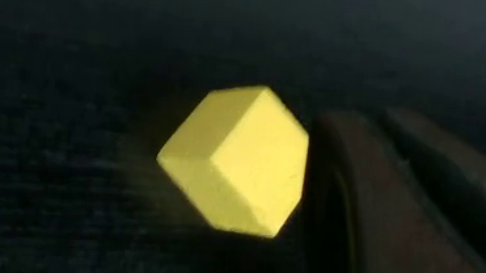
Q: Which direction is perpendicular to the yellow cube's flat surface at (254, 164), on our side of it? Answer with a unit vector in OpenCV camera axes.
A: x=0.57, y=-0.05, z=-0.82
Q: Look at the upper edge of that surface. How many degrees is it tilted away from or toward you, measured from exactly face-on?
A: Away by 2°
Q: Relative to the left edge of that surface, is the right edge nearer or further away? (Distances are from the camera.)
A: Further away
